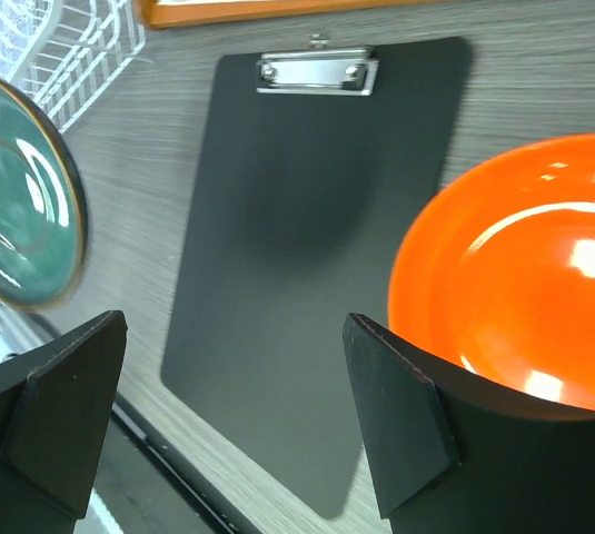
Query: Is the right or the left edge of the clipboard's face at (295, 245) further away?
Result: the left edge
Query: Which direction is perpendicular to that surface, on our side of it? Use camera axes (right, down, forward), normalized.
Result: x=-0.62, y=0.01, z=-0.78
